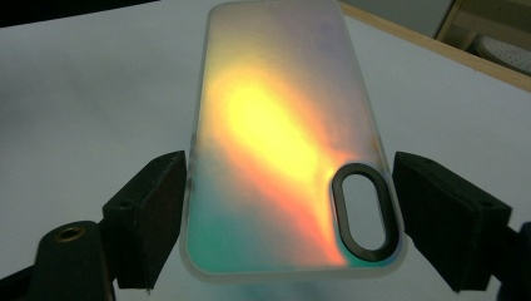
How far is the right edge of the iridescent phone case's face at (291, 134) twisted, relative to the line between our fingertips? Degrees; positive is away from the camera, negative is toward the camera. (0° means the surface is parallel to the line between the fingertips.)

-2

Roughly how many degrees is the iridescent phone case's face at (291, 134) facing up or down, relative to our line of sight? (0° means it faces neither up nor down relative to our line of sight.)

Up by 33 deg

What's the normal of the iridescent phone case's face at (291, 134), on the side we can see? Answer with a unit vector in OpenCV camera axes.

x=-0.02, y=-0.49, z=-0.87

